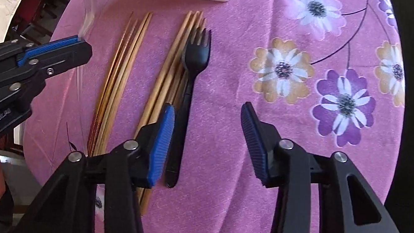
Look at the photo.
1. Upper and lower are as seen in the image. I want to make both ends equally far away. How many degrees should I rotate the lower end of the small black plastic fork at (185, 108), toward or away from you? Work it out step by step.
Ends: lower (169, 187); upper (202, 28)
Axis, upper to lower (right, down, forward): x=-0.20, y=0.98, z=0.06
Result: turn it 3 deg toward me
